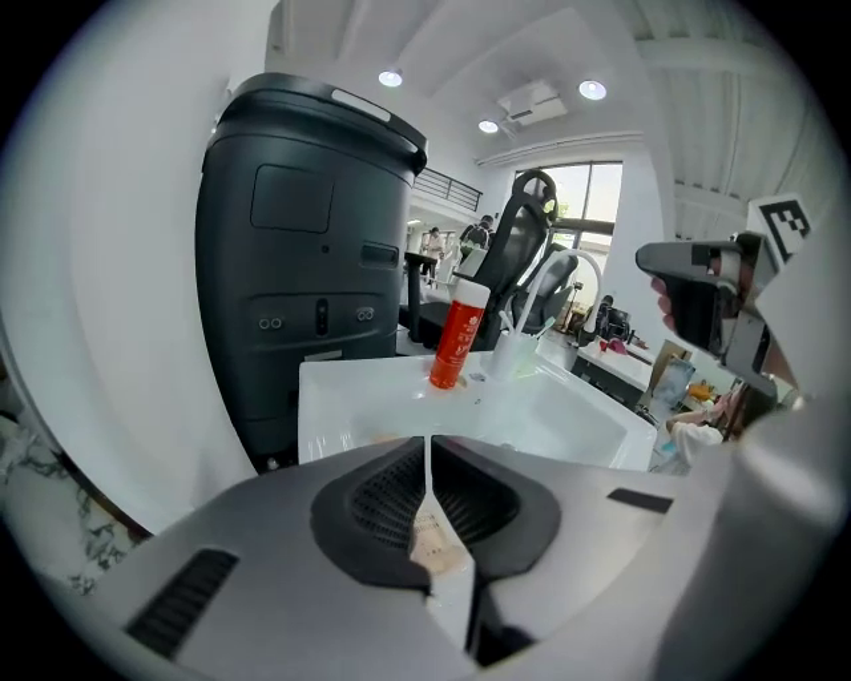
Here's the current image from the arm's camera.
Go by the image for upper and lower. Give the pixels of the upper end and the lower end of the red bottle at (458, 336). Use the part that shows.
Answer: (475, 282) and (440, 388)
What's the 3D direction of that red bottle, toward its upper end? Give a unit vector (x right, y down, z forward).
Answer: x=0.23, y=-0.89, z=-0.40
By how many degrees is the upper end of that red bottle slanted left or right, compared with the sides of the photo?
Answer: right by 18°
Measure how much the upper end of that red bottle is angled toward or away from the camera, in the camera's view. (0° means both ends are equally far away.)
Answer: toward by 21°
